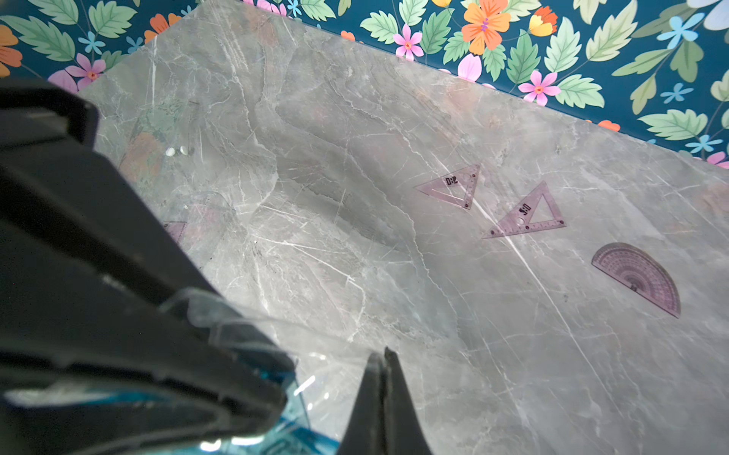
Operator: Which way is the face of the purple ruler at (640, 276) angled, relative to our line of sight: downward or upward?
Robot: Up
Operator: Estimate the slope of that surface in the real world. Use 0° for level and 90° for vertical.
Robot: 0 deg
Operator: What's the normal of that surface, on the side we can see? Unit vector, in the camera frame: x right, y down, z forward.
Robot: [-0.01, -0.43, -0.90]
